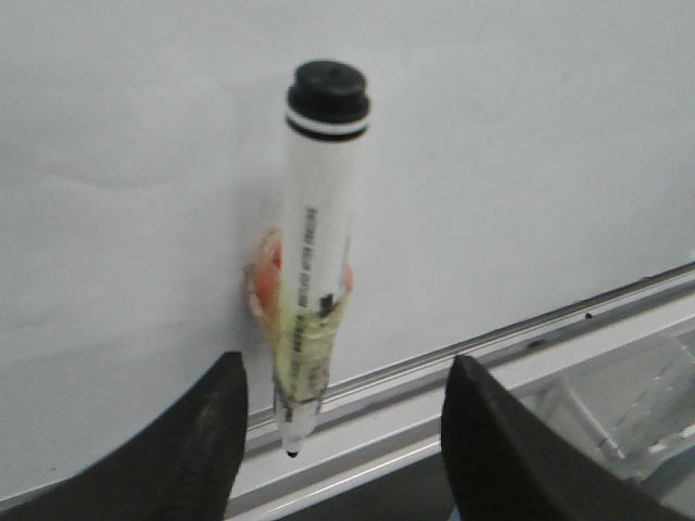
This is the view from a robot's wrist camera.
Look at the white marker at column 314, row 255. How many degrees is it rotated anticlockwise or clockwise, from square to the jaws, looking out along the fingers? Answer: 4° clockwise.
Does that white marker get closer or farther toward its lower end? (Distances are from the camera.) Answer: Farther.
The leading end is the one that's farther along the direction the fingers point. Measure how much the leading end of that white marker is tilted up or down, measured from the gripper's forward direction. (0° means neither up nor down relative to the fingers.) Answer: 70° down.
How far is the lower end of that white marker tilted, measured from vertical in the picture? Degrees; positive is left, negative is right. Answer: 5
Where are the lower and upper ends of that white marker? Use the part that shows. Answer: column 296, row 456 and column 331, row 61
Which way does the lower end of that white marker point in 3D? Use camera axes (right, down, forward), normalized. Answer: x=-0.11, y=0.73, z=0.67
